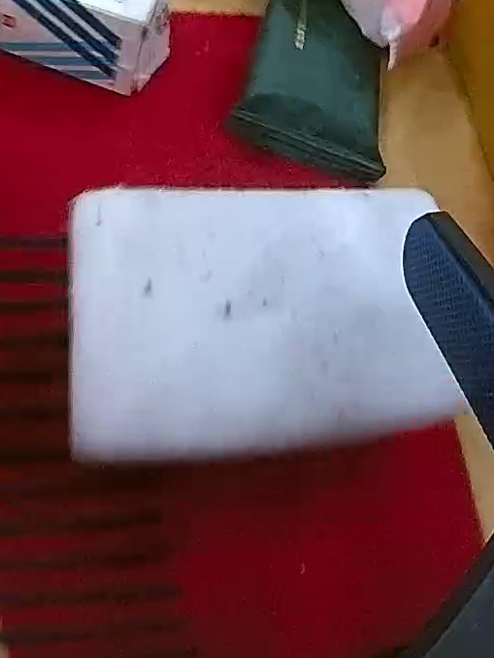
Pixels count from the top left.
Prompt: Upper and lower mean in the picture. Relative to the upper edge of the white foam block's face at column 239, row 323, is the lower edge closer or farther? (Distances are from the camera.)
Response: closer

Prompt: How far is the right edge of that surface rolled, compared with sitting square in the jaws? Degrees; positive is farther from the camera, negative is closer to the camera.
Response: 8

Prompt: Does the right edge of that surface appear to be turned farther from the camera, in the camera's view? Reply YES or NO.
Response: YES

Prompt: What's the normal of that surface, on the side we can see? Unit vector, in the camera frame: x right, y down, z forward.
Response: [0.29, -0.23, -0.93]

